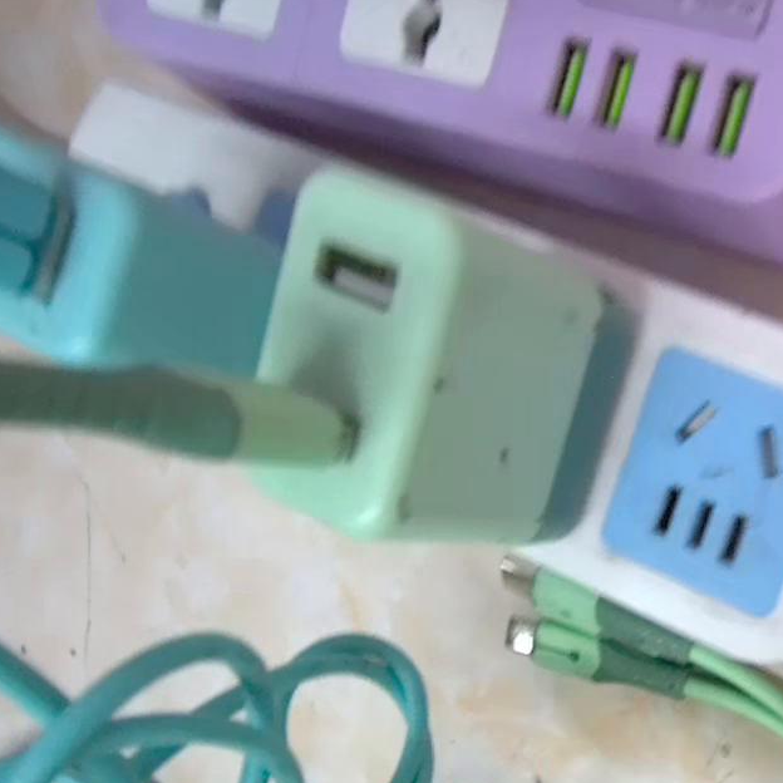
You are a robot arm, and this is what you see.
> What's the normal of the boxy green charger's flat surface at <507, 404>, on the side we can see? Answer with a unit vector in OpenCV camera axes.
(0.66, 0.28, -0.69)
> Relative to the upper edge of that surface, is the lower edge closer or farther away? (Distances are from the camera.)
Farther away.
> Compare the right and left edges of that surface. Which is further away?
Right.
